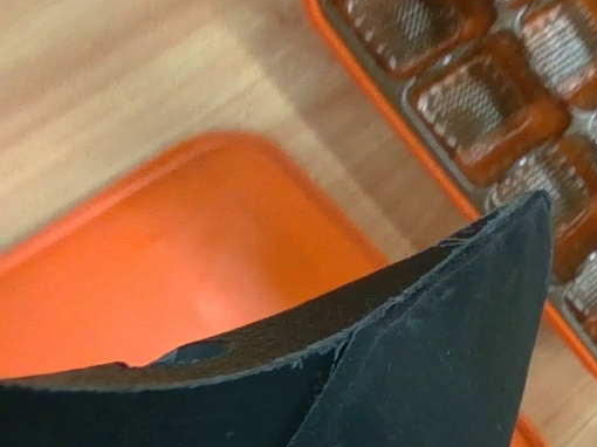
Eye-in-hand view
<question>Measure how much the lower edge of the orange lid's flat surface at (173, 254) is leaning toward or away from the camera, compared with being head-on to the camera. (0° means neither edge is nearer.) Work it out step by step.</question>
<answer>Normal (right, down, forward): (-0.08, 0.11, -0.99)
Result: Away by 8°</answer>
